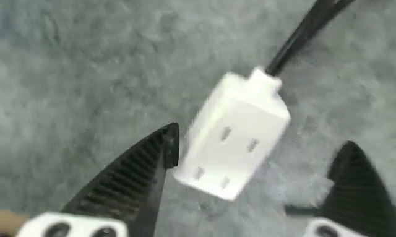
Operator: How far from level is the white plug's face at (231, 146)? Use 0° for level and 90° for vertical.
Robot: 3°
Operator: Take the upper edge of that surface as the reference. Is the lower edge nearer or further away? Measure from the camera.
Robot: further away
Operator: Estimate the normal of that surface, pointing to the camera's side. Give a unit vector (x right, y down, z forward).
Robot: (-0.11, 0.48, -0.87)
